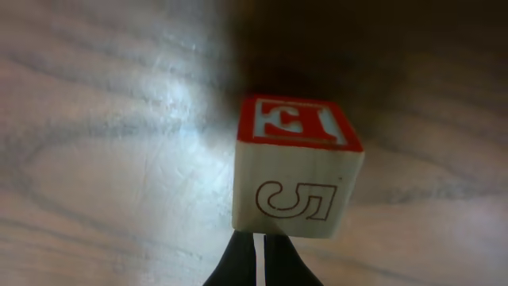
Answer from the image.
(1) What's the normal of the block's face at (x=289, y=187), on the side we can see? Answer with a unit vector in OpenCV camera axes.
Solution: [-0.04, 0.49, -0.87]
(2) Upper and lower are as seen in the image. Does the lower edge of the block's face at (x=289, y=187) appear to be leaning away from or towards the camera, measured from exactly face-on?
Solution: away from the camera
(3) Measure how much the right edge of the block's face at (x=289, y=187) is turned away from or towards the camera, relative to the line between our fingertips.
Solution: towards the camera by 2 deg
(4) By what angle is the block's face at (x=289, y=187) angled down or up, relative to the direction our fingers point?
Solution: down by 4 deg
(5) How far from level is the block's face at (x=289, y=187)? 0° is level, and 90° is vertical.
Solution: 1 deg
